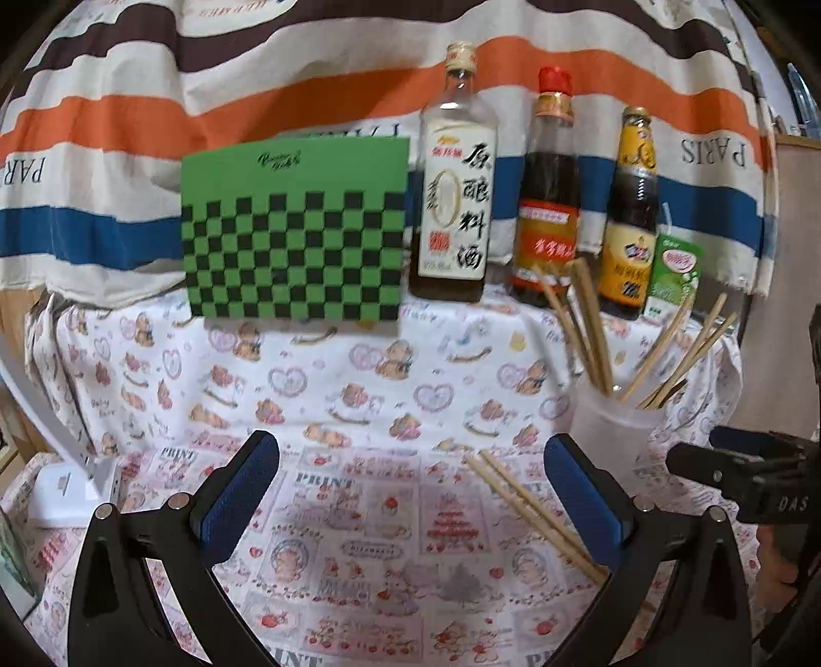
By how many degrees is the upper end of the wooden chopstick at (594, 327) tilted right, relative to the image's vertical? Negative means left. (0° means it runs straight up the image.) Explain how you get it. Ends: upper (575, 259); lower (608, 396)
Result: -14
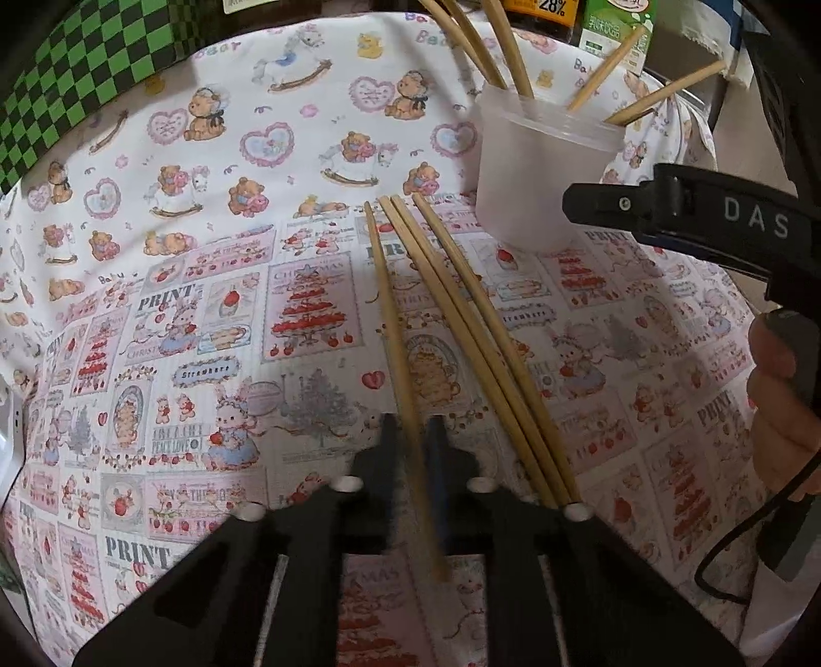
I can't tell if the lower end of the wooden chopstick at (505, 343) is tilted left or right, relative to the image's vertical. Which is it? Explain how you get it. Ends: lower (578, 501); upper (415, 193)
Result: right
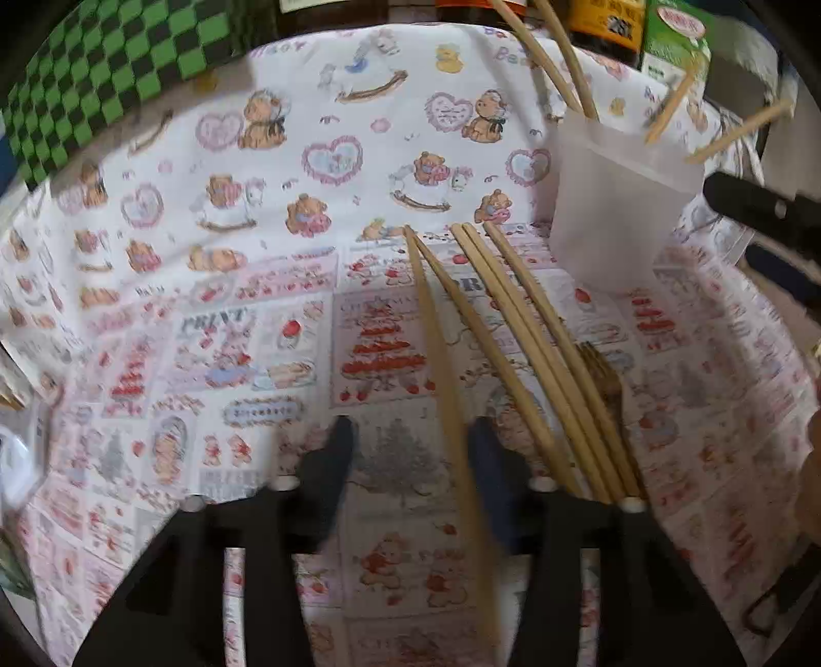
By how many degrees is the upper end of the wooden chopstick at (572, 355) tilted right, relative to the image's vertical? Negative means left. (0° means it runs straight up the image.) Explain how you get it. Ends: upper (486, 222); lower (636, 498)
Result: -28
